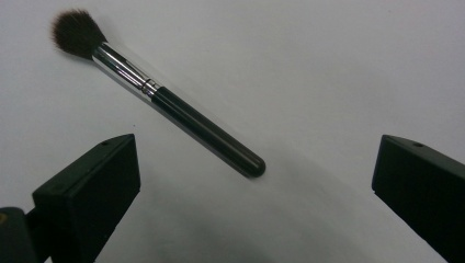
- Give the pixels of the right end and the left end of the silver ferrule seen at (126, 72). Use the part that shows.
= (154, 93) and (95, 49)
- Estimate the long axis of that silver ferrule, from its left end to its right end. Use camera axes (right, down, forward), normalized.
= x=0.80, y=0.59, z=-0.10
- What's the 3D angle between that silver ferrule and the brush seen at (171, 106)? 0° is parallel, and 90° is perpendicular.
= 1°
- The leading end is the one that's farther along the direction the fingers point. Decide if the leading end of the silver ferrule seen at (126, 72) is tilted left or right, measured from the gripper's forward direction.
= Left
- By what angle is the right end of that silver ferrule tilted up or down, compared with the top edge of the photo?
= 37° down
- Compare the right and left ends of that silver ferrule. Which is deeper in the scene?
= The left end
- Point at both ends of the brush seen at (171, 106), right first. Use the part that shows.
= (262, 174) and (55, 19)
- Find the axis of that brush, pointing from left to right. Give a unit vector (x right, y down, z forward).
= x=0.80, y=0.59, z=-0.11
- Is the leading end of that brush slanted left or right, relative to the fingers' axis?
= Left
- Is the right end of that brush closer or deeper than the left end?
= Closer
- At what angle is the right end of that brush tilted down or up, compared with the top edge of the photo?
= 37° down
